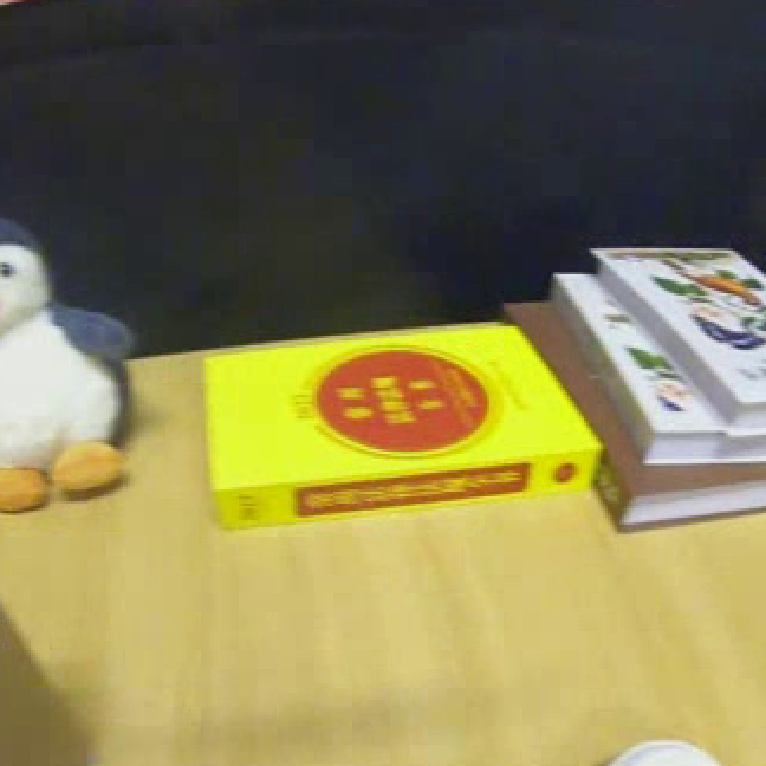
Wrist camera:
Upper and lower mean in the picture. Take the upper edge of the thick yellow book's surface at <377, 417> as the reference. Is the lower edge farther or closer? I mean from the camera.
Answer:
Closer.
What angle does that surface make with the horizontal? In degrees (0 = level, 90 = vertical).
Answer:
2°.
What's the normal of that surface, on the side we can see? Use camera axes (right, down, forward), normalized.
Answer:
[0.01, -0.83, -0.56]
